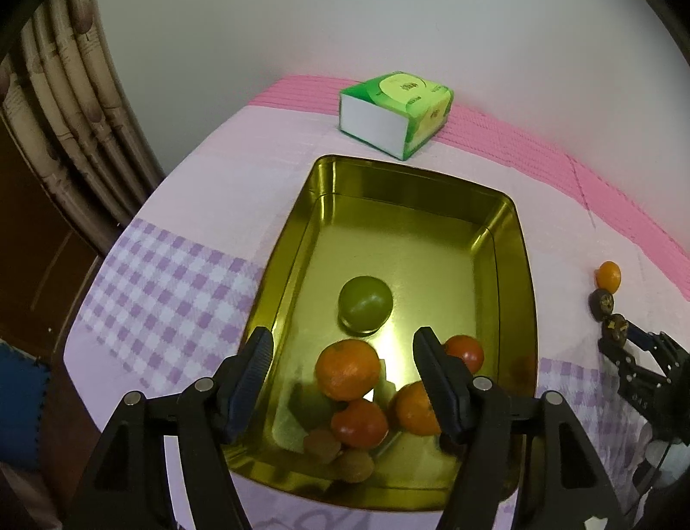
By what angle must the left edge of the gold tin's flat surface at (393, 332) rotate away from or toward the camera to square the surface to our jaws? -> Turn it away from the camera by 1 deg.
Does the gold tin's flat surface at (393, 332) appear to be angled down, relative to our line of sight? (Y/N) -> N
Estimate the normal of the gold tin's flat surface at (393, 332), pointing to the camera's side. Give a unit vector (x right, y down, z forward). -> [0.03, -0.48, -0.88]
